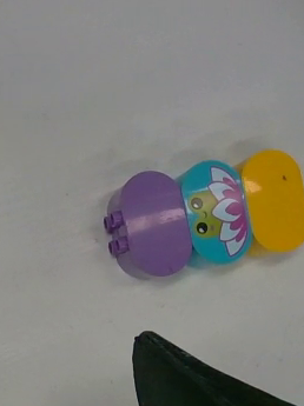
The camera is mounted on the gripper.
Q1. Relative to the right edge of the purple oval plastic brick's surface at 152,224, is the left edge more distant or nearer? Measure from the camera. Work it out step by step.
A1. Normal (right, down, forward): (0.33, -0.19, -0.93)
Result: Nearer.

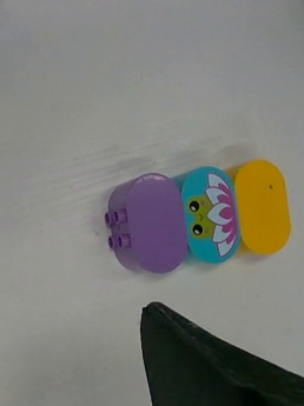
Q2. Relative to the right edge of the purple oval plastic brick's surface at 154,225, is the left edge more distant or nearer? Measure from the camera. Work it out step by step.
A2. Normal (right, down, forward): (0.44, -0.10, -0.89)
Result: Nearer.

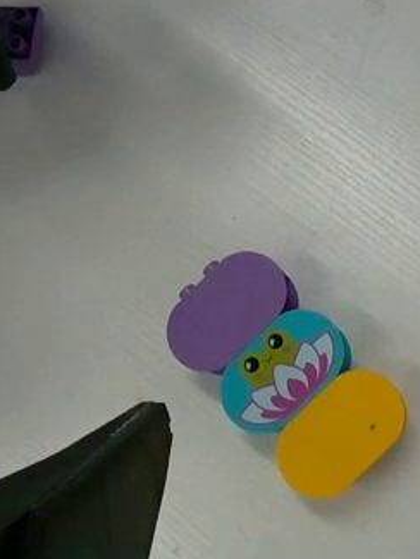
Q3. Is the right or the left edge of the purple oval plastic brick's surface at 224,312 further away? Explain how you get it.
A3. Normal (right, down, forward): (-0.31, -0.19, -0.93)
Result: Left.

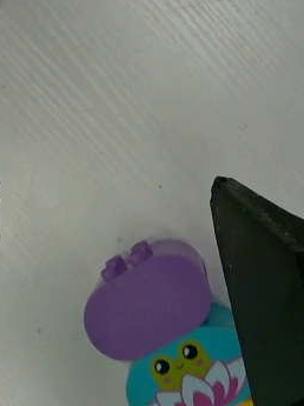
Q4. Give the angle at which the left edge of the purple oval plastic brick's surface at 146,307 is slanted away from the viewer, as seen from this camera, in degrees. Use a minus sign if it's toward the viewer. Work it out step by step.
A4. Normal (right, down, forward): (-0.07, 0.15, -0.99)
Result: 5

